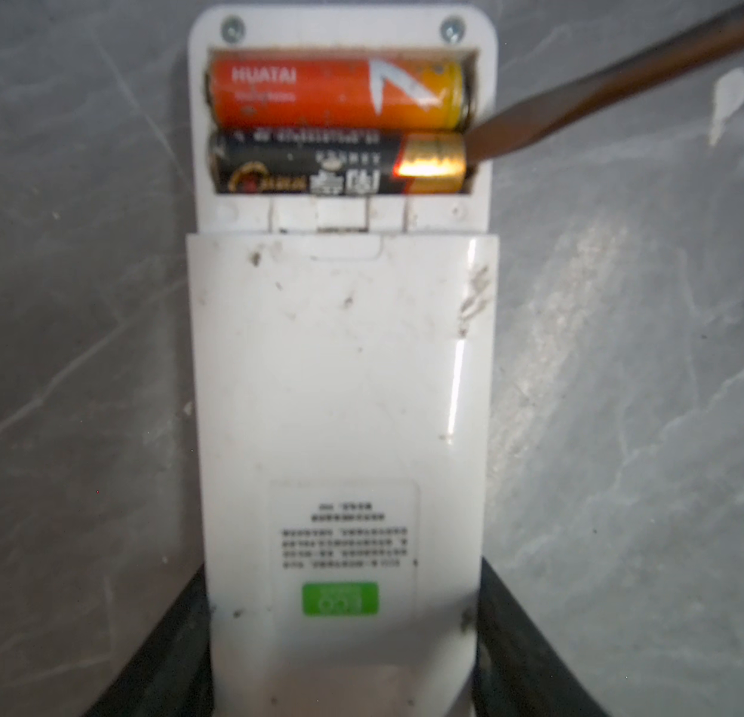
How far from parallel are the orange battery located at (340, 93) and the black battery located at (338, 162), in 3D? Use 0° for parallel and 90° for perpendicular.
2 deg
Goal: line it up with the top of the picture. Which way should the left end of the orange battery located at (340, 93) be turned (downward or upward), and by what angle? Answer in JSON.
{"turn": "down", "degrees": 1}
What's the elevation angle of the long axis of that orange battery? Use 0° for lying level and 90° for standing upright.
3 deg
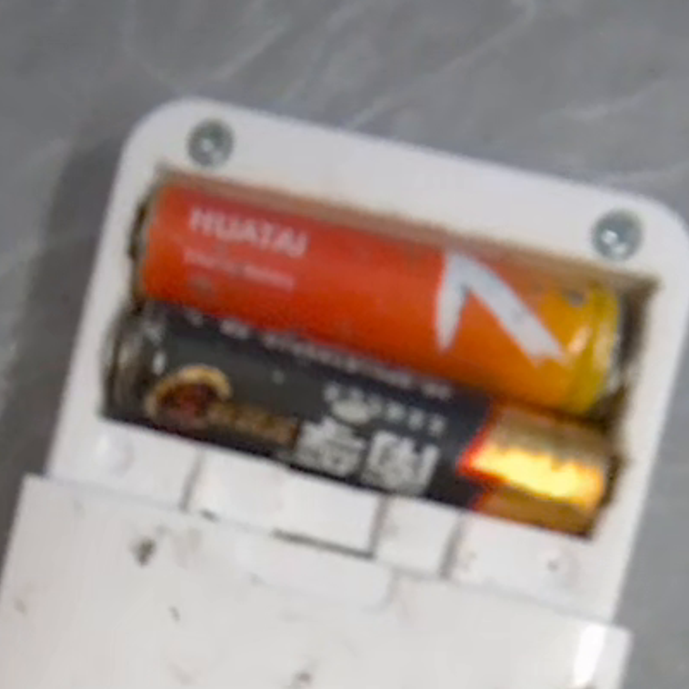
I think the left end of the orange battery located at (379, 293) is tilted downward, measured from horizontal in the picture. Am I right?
No
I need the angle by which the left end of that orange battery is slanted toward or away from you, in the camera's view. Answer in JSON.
{"direction": "none", "degrees": 0}
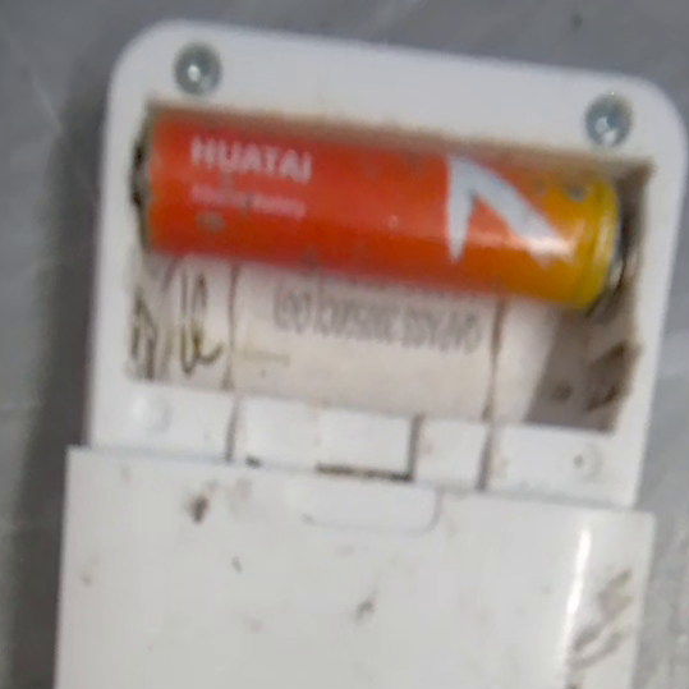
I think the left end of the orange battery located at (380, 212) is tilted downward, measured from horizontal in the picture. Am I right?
No
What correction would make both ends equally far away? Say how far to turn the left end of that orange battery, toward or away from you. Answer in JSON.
{"turn": "away", "degrees": 9}
